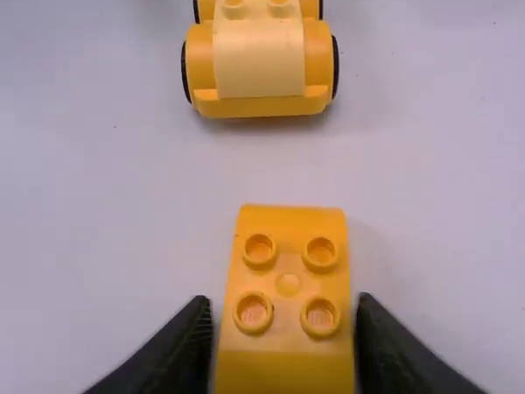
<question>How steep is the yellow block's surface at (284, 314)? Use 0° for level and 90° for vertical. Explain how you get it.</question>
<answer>Normal (right, down, forward): [-0.07, -0.48, -0.88]
Up: [-0.05, -0.53, -0.85]
Result: 4°.</answer>
